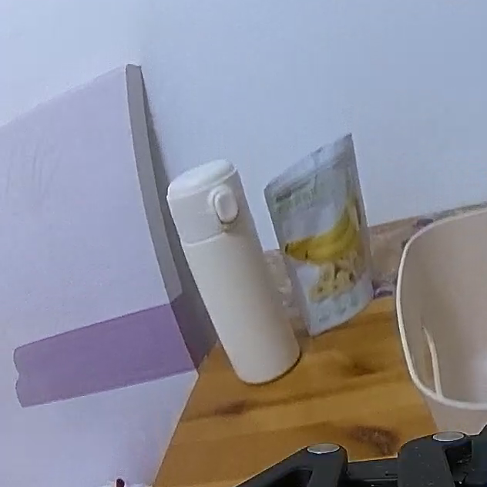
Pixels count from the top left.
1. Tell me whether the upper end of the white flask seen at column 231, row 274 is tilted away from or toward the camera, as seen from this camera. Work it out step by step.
Ends: upper column 198, row 166; lower column 273, row 378
Axis, lower to upper (right, down, forward): (-0.32, -0.89, -0.34)
Result: Toward
